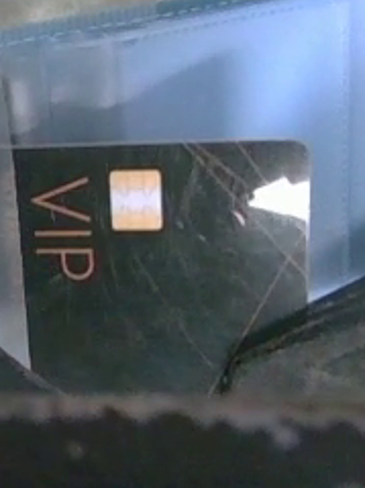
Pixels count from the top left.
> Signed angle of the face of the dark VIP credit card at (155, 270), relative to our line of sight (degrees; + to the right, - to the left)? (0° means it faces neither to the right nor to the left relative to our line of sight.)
3
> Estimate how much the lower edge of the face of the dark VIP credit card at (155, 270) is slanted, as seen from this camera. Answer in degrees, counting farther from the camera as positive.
21
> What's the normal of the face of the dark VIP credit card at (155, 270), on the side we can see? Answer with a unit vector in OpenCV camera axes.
[0.08, 0.33, -0.94]
